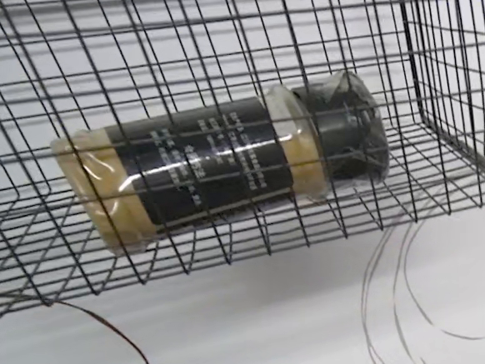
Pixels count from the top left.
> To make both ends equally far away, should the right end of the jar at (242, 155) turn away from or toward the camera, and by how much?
Turn it 7° toward the camera.
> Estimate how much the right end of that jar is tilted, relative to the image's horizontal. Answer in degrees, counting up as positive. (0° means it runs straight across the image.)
15
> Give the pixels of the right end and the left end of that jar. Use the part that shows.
(381, 118) and (77, 199)
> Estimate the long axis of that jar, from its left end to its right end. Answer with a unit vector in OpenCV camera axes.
[0.93, -0.35, 0.10]
